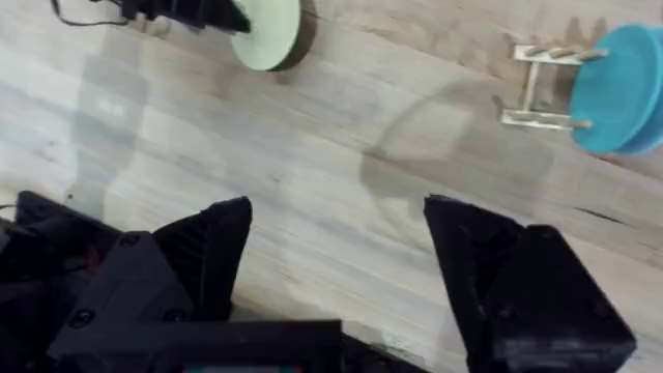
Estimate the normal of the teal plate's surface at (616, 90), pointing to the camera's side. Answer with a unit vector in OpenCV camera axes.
(-0.99, -0.10, 0.03)
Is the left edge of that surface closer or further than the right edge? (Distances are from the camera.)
further
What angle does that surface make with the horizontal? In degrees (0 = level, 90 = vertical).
80 degrees
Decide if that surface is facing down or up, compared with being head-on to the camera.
up
